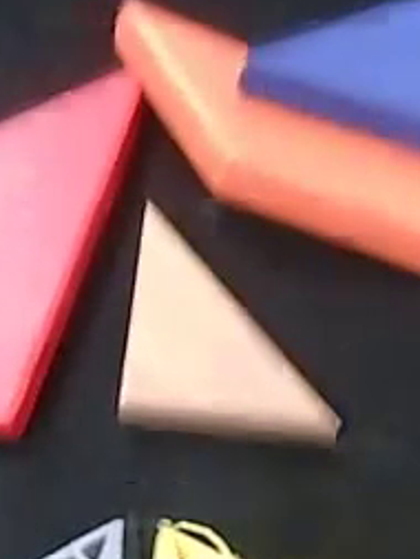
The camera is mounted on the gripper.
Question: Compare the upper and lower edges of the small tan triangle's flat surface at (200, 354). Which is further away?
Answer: upper

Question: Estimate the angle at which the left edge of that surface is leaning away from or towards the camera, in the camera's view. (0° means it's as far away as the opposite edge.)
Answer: towards by 2°

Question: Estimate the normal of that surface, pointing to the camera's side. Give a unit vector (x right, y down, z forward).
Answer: [0.05, -0.42, -0.90]

